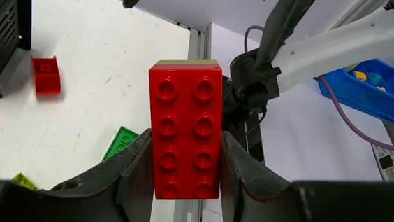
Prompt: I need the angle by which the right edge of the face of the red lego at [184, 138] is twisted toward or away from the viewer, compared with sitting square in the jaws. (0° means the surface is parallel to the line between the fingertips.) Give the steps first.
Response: Normal (right, down, forward): (0.00, 0.25, -0.97)
Line between the fingertips: (1.00, 0.00, -0.01)
Result: 1° away

